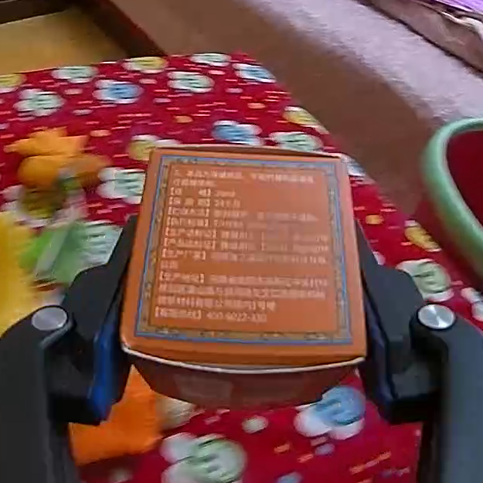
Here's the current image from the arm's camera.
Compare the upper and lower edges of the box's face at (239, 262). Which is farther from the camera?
upper
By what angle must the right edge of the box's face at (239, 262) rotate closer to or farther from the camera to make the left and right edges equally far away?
turn it 6° closer to the camera
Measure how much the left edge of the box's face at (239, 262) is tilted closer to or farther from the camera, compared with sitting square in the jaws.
5° closer
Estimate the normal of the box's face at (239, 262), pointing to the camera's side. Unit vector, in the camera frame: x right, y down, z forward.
x=0.10, y=-0.45, z=-0.89
